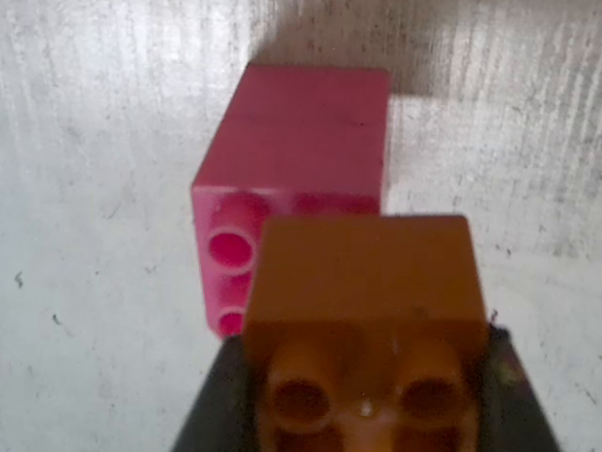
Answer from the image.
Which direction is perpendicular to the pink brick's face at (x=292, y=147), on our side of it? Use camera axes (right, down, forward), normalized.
x=0.00, y=-0.74, z=-0.67

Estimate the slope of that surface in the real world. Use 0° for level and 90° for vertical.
88 degrees

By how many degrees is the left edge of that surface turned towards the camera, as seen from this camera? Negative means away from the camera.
-1

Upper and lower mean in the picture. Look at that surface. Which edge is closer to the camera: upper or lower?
lower

